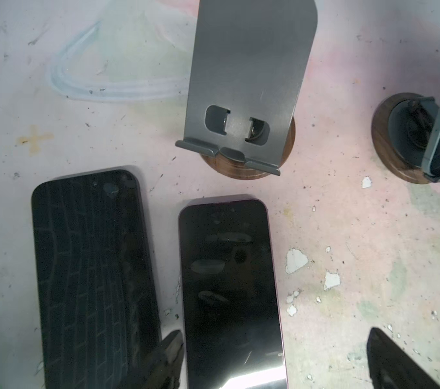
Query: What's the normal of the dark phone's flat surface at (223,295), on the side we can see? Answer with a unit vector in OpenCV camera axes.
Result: (-0.10, -0.25, -0.96)
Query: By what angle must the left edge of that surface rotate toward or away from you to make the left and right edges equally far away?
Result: Turn it toward me by 5 degrees.
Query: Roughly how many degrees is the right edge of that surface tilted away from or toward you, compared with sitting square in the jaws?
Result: Away by 7 degrees.
